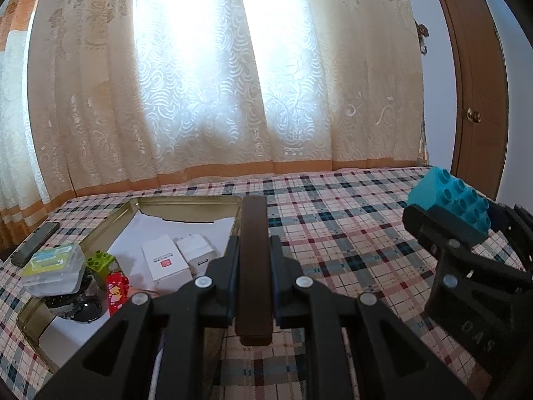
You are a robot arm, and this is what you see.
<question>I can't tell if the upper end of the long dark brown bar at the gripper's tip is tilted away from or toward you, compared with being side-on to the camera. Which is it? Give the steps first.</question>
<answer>Ends: upper (254, 195); lower (253, 346)
Axis, lower to upper (right, down, forward): x=-0.04, y=-0.63, z=0.77
Result: Away</answer>
